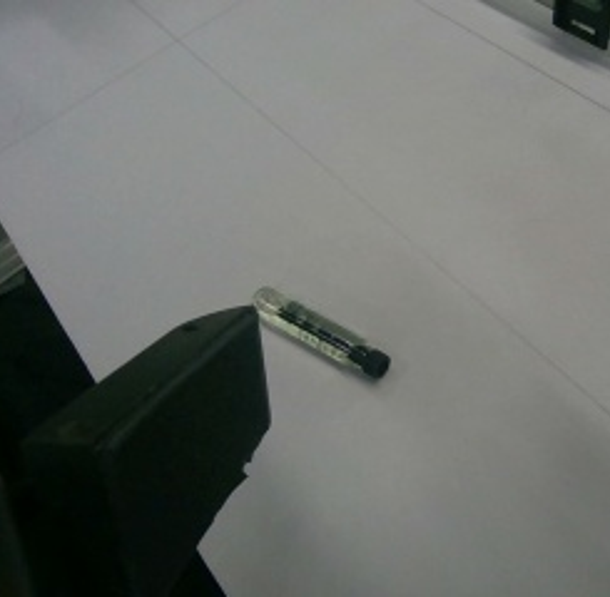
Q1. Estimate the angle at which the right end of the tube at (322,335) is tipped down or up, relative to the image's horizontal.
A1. 29 degrees down

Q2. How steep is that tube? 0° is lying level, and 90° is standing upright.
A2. 5 degrees

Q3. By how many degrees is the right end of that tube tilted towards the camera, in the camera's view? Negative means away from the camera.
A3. 37

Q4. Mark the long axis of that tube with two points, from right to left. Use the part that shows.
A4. (387,371) and (253,297)

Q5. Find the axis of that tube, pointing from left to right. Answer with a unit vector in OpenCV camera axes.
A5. [0.68, 0.37, -0.63]

